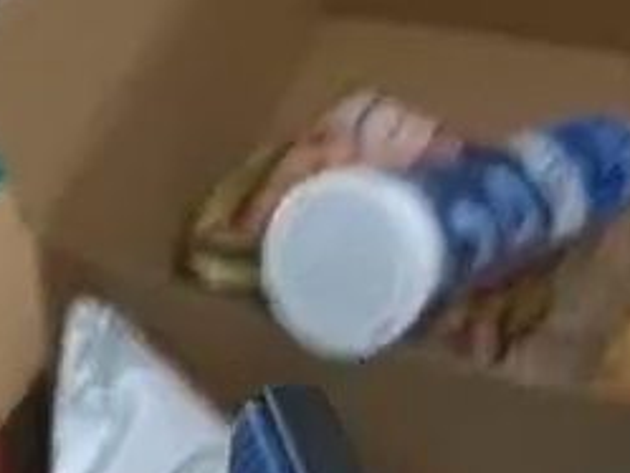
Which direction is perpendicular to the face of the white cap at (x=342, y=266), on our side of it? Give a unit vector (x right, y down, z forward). (-0.43, 0.13, -0.89)
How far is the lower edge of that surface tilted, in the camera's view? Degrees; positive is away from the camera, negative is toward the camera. 9
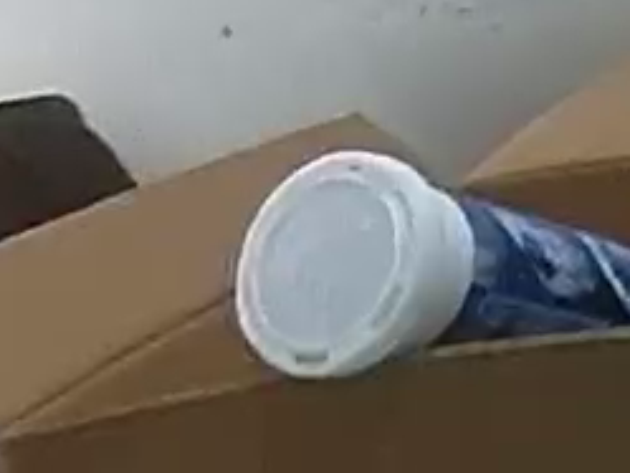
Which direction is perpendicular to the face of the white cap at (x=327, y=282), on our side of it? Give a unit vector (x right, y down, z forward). (-0.66, -0.21, -0.72)
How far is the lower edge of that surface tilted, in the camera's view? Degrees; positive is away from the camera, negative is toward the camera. -14
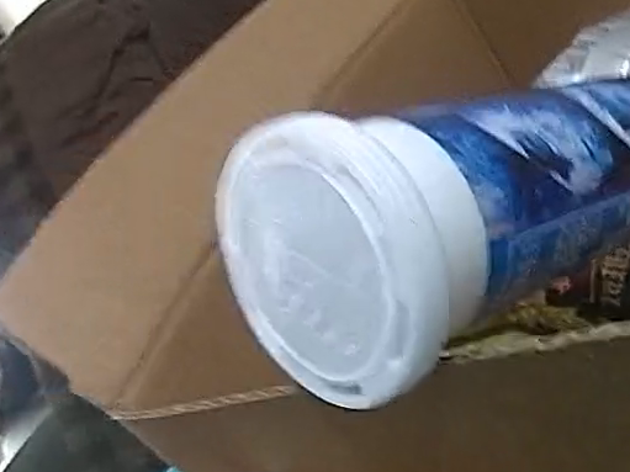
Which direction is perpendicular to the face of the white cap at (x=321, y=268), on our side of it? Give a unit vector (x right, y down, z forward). (-0.72, 0.29, -0.63)
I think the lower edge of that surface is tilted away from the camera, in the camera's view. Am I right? yep
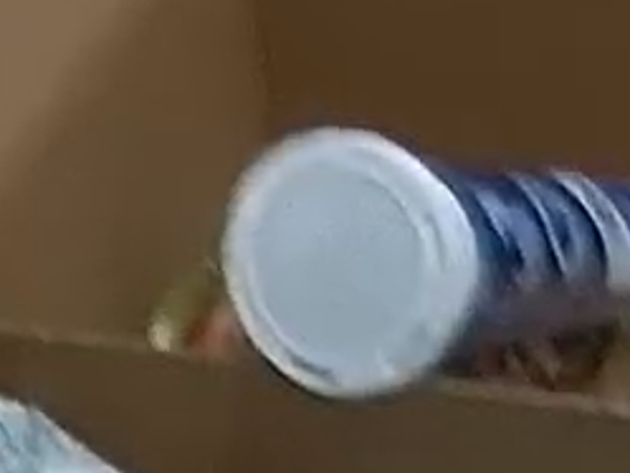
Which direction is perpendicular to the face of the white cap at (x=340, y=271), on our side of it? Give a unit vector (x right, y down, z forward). (-0.40, 0.03, -0.92)
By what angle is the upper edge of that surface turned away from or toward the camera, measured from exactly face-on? toward the camera by 3 degrees
